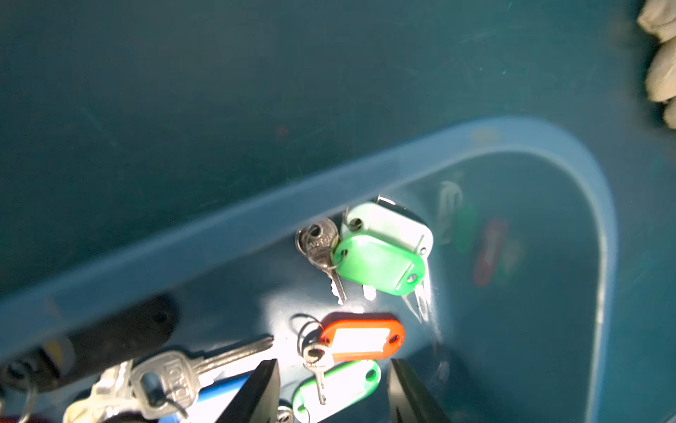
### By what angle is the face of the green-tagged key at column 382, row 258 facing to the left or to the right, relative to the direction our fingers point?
16 degrees to the right.

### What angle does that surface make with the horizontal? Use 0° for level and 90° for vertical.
3 degrees.

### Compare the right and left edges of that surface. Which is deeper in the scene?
The right edge.

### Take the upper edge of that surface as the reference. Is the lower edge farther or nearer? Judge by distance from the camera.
Farther.

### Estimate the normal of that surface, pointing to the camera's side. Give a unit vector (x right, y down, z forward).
[0.29, 0.23, -0.93]

